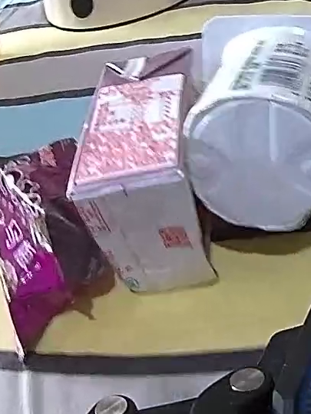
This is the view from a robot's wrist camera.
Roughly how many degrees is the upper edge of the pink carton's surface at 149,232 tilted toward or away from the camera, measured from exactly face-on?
48 degrees toward

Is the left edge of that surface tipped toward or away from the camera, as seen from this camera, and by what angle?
3 degrees away

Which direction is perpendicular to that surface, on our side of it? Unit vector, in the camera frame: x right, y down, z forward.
(-0.03, 0.71, -0.71)

